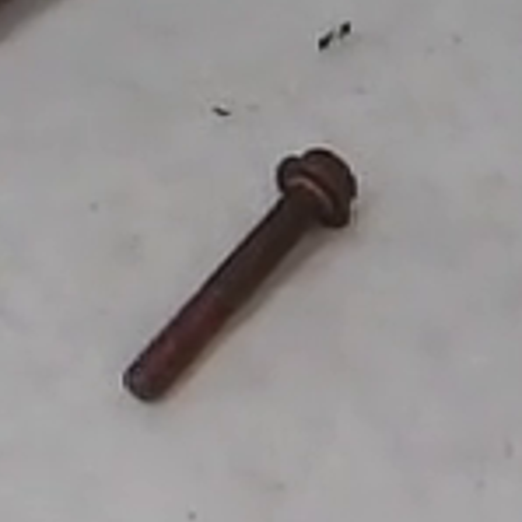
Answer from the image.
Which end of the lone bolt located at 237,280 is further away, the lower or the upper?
upper
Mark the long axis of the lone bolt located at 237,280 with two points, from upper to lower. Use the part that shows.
343,161 and 134,396
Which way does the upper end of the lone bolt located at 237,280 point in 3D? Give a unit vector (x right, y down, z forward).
[0.59, -0.65, 0.48]
